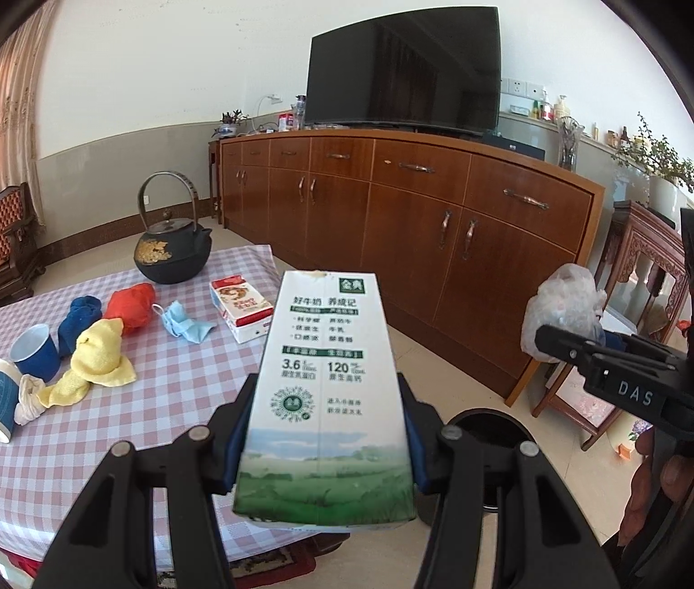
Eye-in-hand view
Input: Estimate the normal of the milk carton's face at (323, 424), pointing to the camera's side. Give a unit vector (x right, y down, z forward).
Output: x=0.09, y=-0.80, z=-0.60
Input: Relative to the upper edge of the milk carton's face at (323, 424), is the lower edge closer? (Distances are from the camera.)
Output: yes
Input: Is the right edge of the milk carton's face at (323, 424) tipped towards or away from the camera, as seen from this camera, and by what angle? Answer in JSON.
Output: {"direction": "away", "degrees": 3}
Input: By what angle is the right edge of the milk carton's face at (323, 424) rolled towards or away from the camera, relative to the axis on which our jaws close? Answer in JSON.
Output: {"direction": "away", "degrees": 2}
